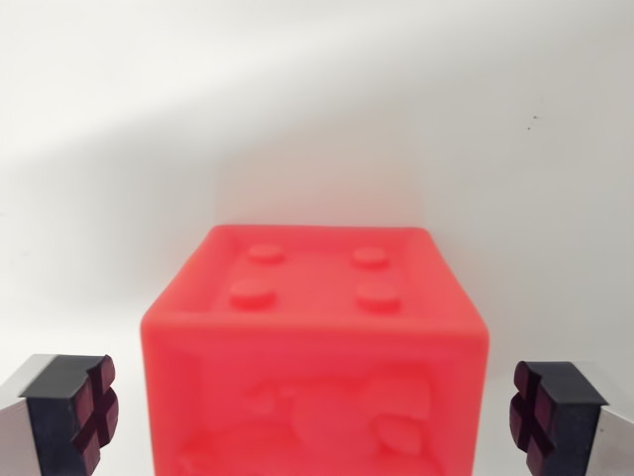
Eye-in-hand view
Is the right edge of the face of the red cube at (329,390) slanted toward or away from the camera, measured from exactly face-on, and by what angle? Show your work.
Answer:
Normal (right, down, forward): (0.01, 0.24, -0.97)
Result: away by 2 deg
